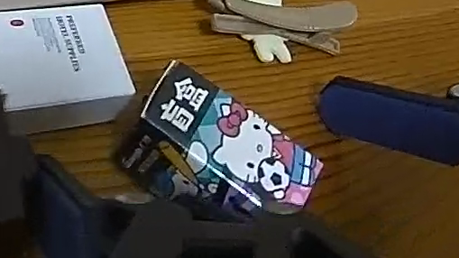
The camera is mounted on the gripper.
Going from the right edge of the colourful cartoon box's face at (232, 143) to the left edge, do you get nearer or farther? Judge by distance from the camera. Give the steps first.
Normal (right, down, forward): [0.47, -0.45, -0.76]
Result: Nearer.

